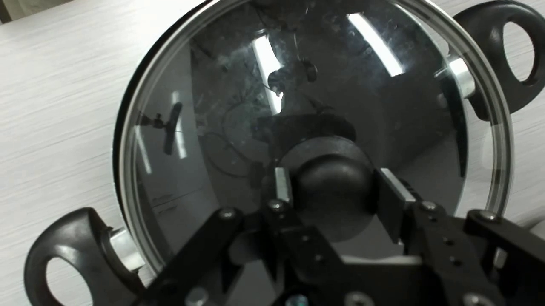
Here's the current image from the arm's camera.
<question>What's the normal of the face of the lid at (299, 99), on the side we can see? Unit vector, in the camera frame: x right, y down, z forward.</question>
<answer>(0.02, 0.16, -0.99)</answer>
